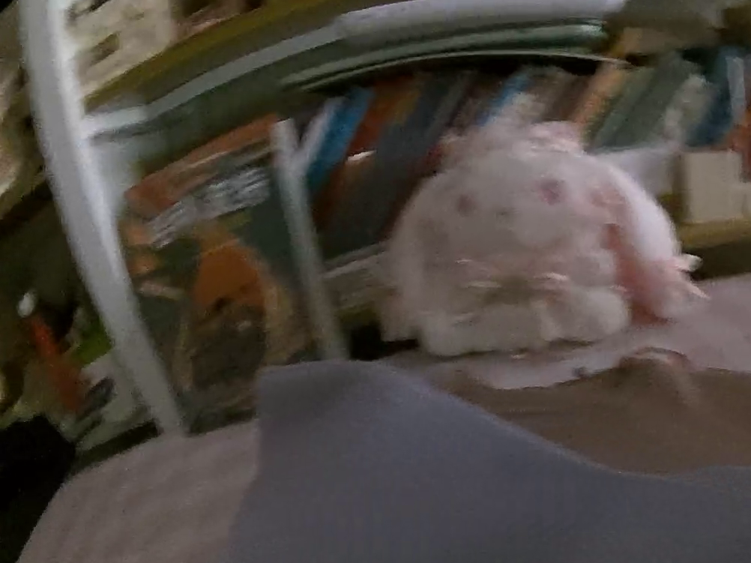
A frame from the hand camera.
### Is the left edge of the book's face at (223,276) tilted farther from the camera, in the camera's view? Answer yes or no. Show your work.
Normal (right, down, forward): x=-0.30, y=0.14, z=-0.94
Result: yes

